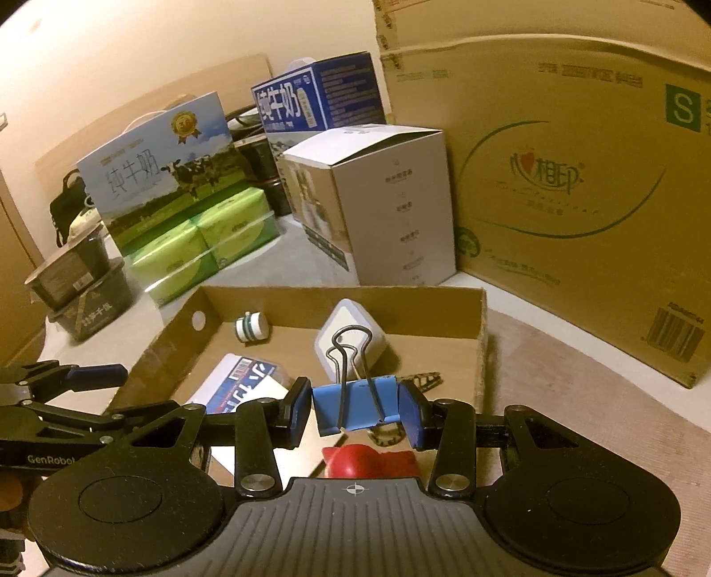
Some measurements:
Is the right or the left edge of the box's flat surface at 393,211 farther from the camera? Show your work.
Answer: Normal (right, down, forward): [0.50, 0.42, -0.76]
Result: The right edge
